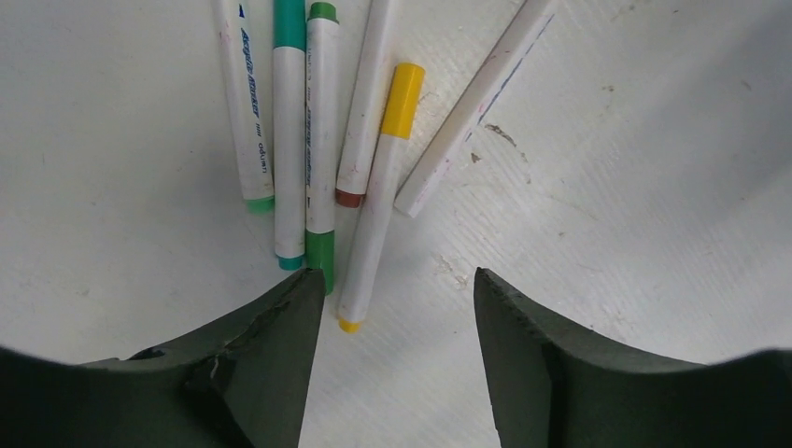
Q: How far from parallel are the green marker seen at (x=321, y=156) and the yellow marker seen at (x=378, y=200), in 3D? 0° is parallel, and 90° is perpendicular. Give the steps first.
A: Ends: upper (x=323, y=2); lower (x=319, y=294)
Axis, lower to upper (right, down, forward): [0.06, -0.97, -0.24]
Other ends: upper (x=411, y=63); lower (x=346, y=332)
Other axis, lower to upper: [0.24, -0.94, -0.25]
Result: 11 degrees
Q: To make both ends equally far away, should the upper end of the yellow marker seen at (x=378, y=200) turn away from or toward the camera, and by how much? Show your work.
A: Ends: upper (x=411, y=63); lower (x=346, y=332)
Axis, lower to upper (right, down, forward): [0.24, -0.94, -0.25]
Result: turn it away from the camera by 13 degrees
